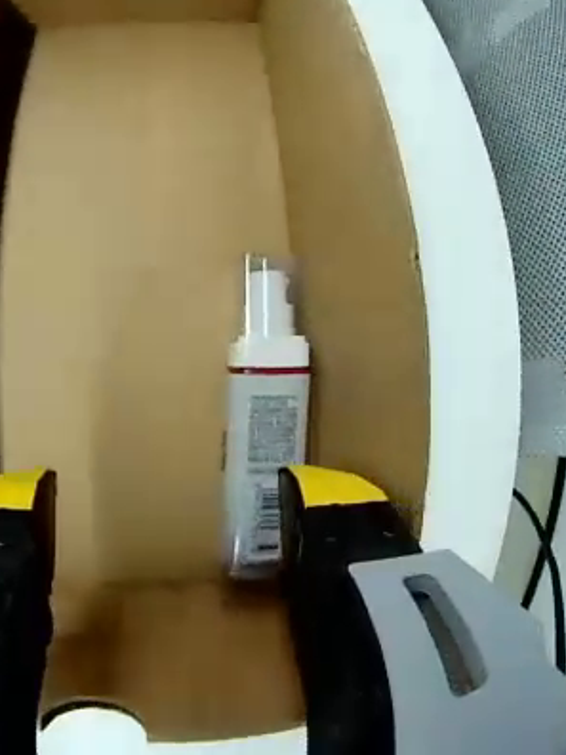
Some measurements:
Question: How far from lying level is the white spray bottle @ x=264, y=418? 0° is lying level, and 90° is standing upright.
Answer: 3°

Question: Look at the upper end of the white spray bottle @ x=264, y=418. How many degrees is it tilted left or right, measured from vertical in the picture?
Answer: 5° right

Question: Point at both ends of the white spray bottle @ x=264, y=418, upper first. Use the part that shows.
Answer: x=272, y=254 and x=243, y=578

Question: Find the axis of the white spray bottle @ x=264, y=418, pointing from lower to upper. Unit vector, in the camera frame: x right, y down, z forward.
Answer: (0.05, -1.00, 0.02)

